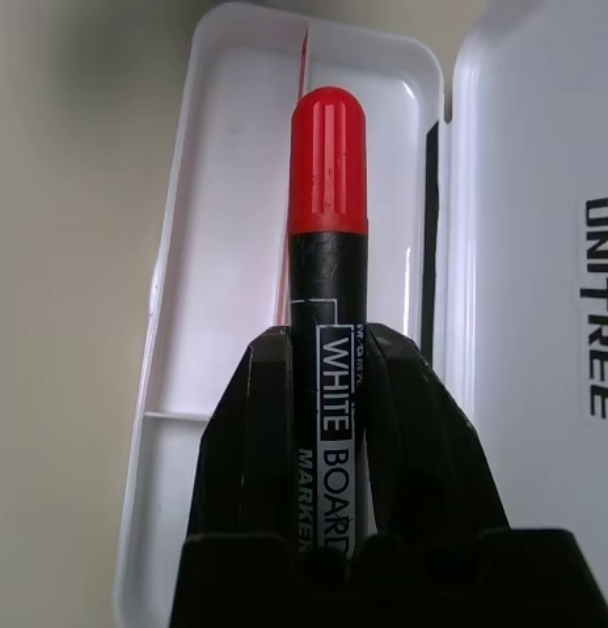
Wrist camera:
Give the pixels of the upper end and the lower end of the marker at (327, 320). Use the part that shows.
(326, 88) and (327, 555)
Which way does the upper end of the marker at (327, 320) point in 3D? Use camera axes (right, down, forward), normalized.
(0.00, -0.99, 0.11)
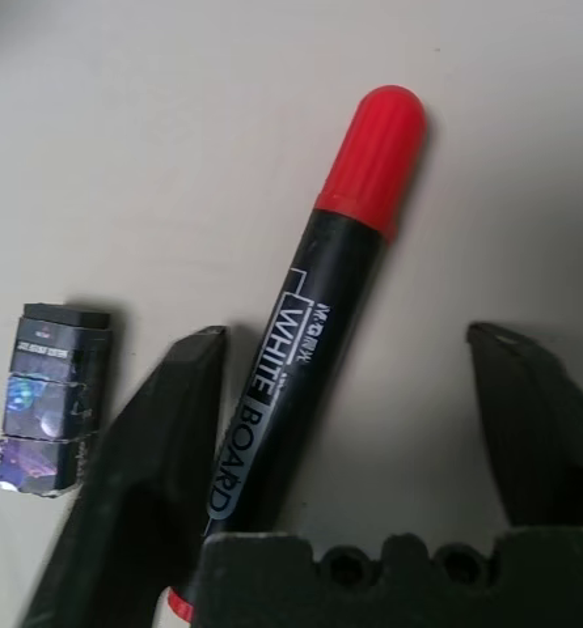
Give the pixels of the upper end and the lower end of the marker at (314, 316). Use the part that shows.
(399, 87) and (228, 544)
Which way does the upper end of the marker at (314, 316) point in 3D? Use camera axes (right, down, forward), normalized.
(0.35, -0.94, 0.02)
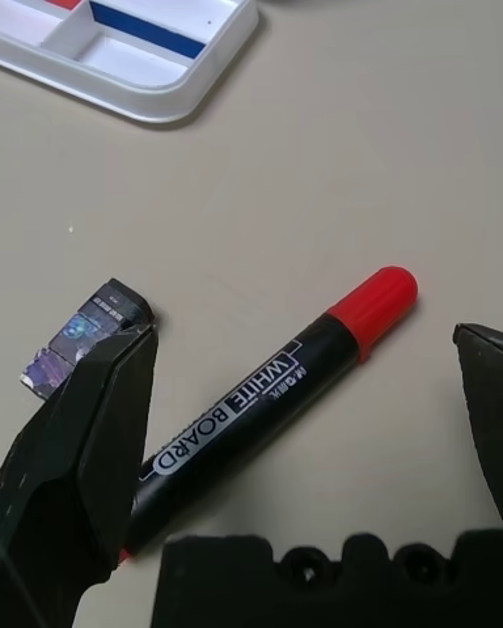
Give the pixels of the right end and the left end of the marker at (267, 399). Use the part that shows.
(409, 273) and (113, 534)
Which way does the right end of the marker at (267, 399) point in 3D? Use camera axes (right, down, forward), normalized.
(0.75, -0.60, 0.28)
